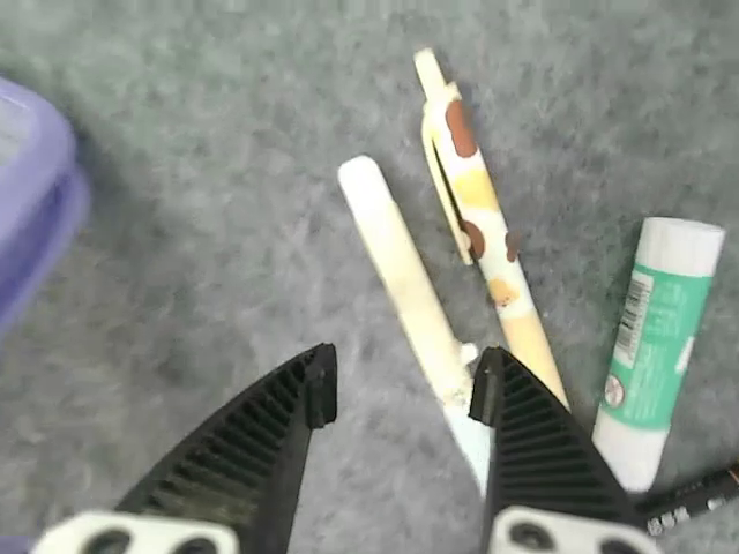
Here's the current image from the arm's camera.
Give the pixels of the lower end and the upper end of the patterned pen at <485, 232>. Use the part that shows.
<556, 410> and <415, 53>
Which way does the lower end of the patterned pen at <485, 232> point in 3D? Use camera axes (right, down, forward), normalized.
[0.40, 0.89, 0.20]
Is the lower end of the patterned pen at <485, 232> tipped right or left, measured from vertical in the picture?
Right.
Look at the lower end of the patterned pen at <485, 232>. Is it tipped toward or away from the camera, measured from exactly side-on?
Away.
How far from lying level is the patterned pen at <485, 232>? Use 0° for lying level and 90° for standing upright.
2°.
